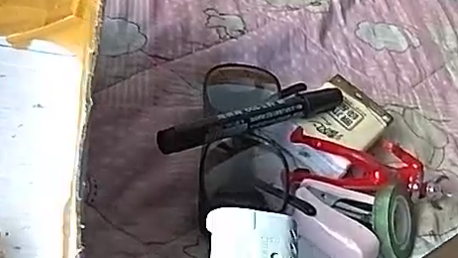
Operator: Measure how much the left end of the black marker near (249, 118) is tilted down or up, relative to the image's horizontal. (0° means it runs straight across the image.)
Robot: 15° down
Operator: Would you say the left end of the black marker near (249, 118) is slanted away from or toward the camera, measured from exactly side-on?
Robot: Toward
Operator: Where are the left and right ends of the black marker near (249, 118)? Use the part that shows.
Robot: (157, 144) and (342, 93)
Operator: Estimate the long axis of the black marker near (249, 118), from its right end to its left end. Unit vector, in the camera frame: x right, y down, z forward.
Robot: [-0.81, 0.23, -0.53]
